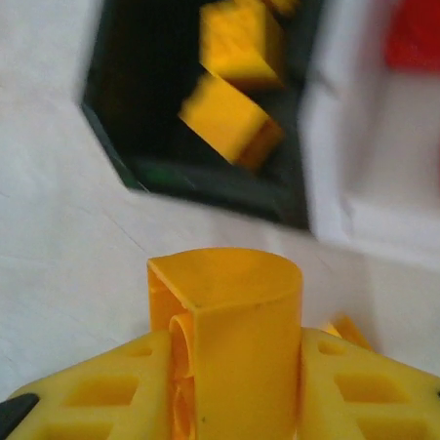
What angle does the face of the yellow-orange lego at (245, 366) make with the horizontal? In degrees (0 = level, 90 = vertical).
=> 46 degrees
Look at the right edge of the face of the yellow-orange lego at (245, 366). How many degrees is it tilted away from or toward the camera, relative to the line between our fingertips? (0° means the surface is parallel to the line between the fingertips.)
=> 18 degrees away from the camera
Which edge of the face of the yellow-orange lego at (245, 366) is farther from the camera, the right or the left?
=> the right edge
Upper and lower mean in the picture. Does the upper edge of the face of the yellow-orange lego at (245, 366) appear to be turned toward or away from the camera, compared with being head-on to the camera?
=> toward the camera
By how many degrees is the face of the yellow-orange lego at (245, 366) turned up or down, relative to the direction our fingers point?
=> 19 degrees up
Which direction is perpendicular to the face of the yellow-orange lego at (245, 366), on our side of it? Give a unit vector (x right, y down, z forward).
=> (0.27, 0.14, -0.95)
